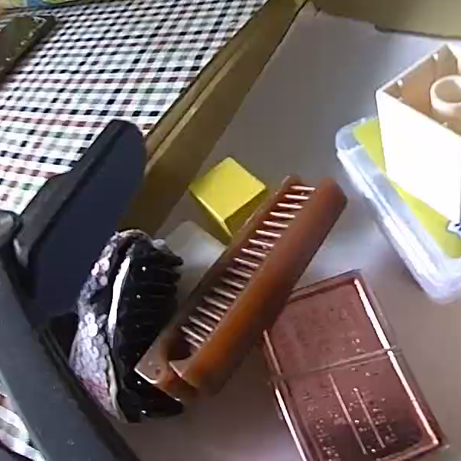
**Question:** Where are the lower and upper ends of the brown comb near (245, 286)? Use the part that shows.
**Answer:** (165, 393) and (321, 173)

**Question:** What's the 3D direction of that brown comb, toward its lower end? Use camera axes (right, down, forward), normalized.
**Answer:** x=-0.56, y=0.75, z=-0.37

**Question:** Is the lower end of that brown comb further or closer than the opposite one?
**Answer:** closer

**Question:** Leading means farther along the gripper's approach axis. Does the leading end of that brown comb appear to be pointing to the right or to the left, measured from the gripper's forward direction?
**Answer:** right

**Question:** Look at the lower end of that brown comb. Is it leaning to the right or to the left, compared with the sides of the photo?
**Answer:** left

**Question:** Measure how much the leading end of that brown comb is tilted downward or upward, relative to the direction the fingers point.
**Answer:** up by 14 degrees

